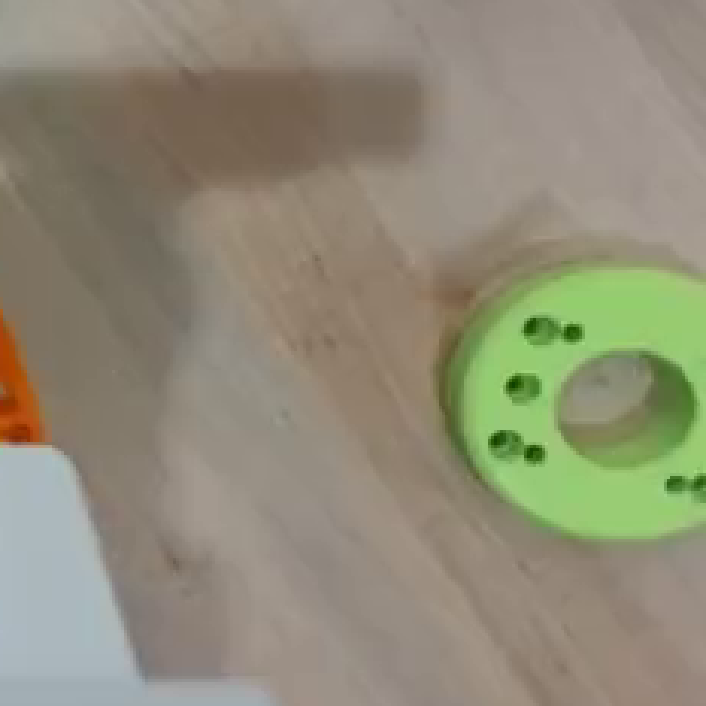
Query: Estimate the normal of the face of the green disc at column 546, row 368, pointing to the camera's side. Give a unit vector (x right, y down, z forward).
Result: [0.25, 0.24, -0.94]
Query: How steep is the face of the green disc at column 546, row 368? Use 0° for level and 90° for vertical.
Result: 0 degrees.
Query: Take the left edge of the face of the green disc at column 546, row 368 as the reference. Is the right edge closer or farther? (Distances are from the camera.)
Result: Farther.
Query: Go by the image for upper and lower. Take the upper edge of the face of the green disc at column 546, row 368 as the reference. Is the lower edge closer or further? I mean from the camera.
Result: Further.
